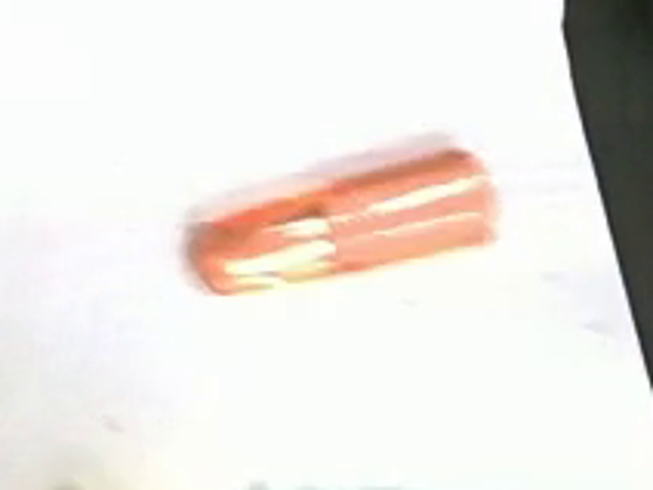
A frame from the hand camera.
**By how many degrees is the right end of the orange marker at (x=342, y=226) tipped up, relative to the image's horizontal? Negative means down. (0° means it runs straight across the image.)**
15

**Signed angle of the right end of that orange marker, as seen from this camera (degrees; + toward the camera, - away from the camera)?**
-7

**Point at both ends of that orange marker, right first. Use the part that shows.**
(x=493, y=186) and (x=191, y=266)

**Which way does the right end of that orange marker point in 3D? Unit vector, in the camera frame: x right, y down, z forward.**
x=0.96, y=-0.25, z=0.10

